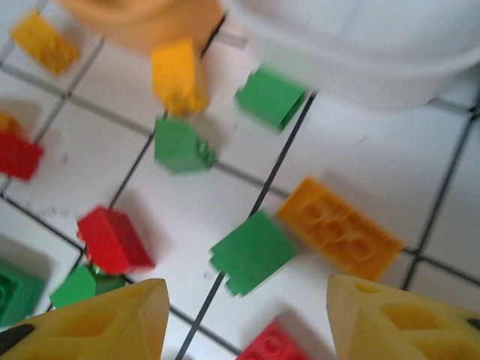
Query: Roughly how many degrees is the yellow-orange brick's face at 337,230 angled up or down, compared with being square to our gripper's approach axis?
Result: 43 degrees up.
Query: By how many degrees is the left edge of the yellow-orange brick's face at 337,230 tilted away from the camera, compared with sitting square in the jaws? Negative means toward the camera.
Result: 11
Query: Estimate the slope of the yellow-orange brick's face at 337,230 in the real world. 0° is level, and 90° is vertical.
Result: 1 degree.
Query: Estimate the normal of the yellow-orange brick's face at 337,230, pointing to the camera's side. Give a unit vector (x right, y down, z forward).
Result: [-0.22, -0.28, -0.93]
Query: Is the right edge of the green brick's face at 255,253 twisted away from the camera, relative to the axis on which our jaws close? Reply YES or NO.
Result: NO
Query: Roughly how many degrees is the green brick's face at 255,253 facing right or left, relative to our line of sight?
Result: 9 degrees left.
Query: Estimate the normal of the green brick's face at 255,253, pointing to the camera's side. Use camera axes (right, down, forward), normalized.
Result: [-0.20, -0.31, -0.93]
